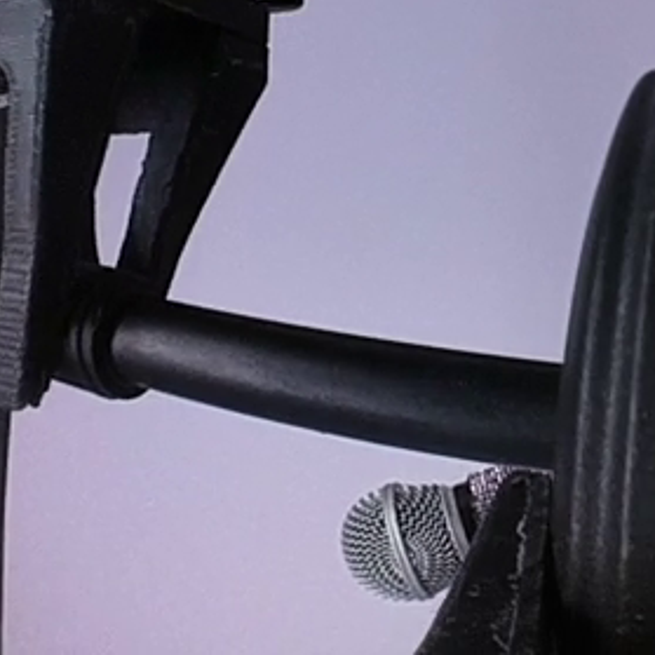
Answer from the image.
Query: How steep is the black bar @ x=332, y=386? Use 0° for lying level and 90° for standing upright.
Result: 75 deg
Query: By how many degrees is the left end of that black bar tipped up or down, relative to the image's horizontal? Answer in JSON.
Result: {"direction": "up", "degrees": 12}
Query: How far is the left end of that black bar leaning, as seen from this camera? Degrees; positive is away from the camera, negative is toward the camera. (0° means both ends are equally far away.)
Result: 30
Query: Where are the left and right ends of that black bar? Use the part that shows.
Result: x=109, y=330 and x=557, y=425
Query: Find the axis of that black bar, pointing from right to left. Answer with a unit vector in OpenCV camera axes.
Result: [-0.86, -0.14, 0.48]
